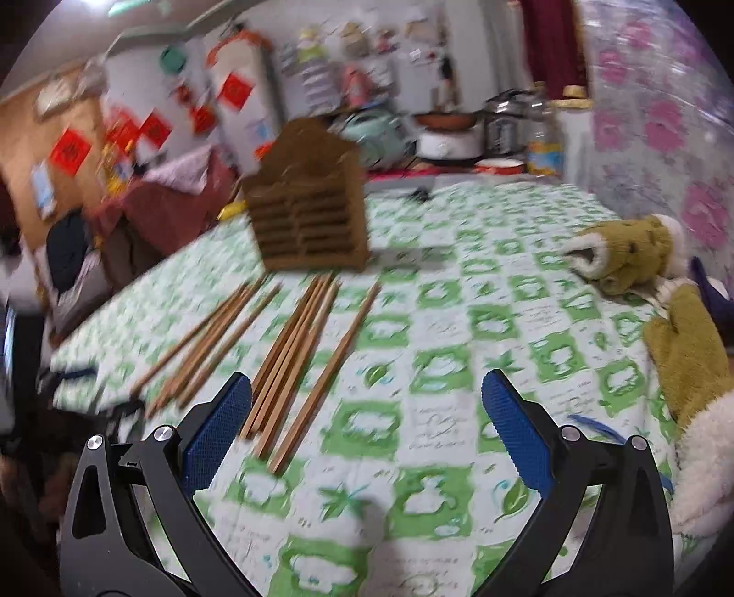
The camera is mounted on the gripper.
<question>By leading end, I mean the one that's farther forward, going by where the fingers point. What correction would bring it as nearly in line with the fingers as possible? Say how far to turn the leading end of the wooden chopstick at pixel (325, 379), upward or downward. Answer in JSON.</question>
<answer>{"turn": "down", "degrees": 22}</answer>
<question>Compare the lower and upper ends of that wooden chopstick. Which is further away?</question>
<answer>Upper</answer>
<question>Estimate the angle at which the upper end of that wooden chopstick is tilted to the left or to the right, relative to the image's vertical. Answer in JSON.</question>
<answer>{"direction": "right", "degrees": 29}</answer>
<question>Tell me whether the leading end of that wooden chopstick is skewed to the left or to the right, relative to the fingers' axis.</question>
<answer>Right</answer>
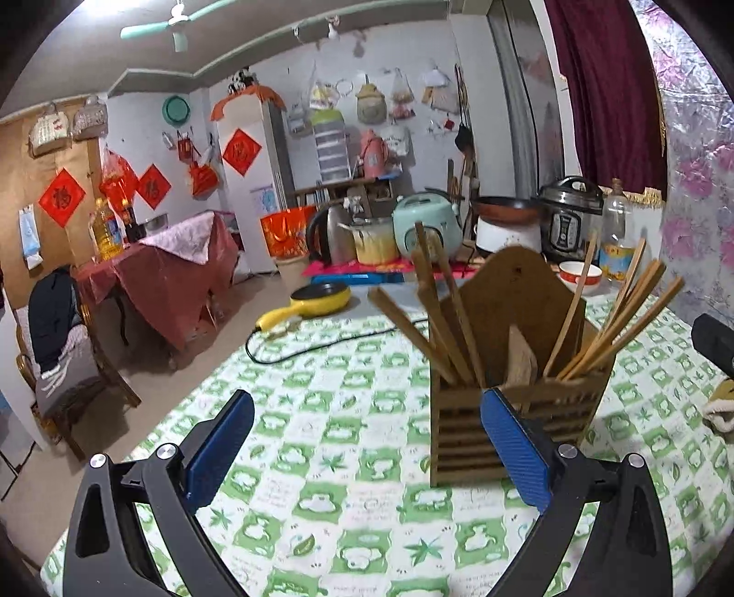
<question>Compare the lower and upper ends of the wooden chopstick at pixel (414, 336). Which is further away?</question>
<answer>Lower</answer>
